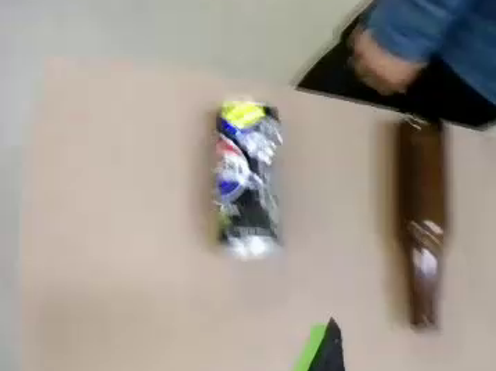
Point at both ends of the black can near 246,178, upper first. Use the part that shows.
247,98 and 247,258
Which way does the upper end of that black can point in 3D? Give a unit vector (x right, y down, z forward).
[-0.01, -0.98, 0.20]
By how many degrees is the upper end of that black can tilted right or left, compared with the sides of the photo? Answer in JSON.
{"direction": "none", "degrees": 0}
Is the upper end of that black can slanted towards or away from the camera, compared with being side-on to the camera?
away
